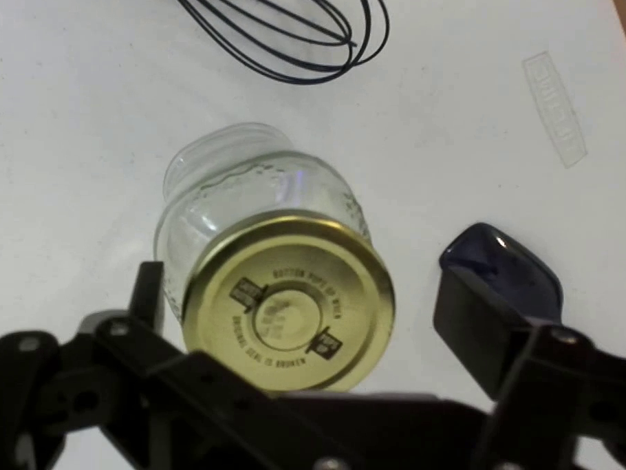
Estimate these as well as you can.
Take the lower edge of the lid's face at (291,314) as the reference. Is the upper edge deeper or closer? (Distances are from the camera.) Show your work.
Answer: Normal (right, down, forward): (0.18, 0.35, -0.92)
Result: Closer.
